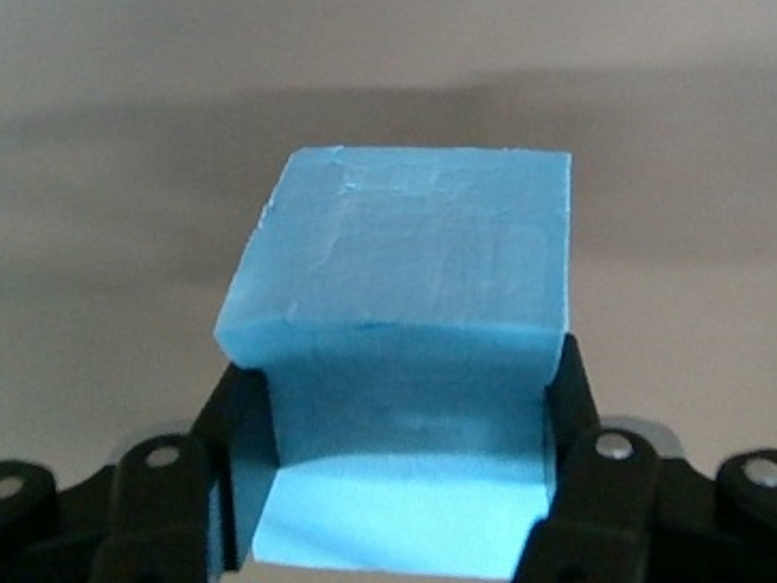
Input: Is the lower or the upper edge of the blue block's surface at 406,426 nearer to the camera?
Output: the upper edge
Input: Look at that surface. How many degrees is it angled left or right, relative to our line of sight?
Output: left by 10 degrees
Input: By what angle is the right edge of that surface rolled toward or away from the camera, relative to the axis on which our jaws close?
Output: toward the camera by 5 degrees
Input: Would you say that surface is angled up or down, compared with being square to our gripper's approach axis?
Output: down
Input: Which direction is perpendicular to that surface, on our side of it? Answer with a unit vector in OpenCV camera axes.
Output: [-0.15, 0.60, -0.79]
